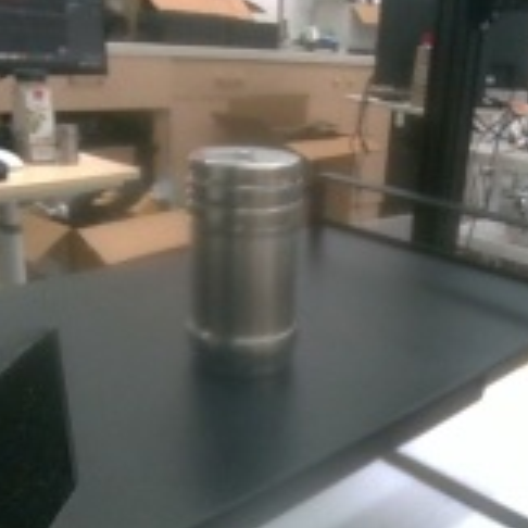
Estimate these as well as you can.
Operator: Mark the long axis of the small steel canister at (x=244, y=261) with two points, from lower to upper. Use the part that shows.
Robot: (x=244, y=373) and (x=243, y=147)
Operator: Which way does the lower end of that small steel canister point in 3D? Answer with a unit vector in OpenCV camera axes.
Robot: x=-0.01, y=0.95, z=0.30
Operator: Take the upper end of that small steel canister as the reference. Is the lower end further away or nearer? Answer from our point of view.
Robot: further away
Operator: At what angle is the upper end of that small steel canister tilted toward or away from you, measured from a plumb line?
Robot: 0 deg
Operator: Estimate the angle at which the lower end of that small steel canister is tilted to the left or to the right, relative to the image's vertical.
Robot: 0 deg
